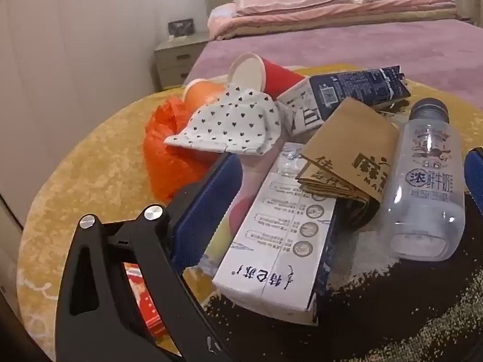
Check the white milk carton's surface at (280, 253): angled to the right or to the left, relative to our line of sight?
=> To the left.
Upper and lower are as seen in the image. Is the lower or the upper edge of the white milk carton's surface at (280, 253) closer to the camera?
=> The lower edge.
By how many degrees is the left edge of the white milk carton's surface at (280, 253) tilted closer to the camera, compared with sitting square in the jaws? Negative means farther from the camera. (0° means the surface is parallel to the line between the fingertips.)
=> -1
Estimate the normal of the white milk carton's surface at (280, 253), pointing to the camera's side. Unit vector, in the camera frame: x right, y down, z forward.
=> x=-0.24, y=-0.70, z=-0.67
